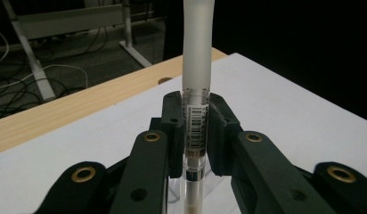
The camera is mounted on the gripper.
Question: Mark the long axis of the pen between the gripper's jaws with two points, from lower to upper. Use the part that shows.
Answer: <192, 213> and <200, 0>

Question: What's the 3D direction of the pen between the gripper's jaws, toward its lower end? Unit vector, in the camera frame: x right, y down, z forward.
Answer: x=-0.02, y=0.97, z=0.23

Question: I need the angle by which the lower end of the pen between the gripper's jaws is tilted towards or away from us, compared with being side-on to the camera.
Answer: 17° away

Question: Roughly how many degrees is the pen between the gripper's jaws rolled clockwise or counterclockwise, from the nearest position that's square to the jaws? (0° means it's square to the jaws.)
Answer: 1° CW

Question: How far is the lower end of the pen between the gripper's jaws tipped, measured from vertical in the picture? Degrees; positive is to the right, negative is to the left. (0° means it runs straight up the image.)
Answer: -2

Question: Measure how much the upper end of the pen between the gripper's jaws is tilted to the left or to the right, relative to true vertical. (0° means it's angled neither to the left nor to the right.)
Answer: 12° left

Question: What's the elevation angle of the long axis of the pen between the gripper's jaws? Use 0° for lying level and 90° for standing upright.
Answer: 59°

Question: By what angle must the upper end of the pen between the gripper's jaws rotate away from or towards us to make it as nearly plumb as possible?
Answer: Turn it 29° towards us

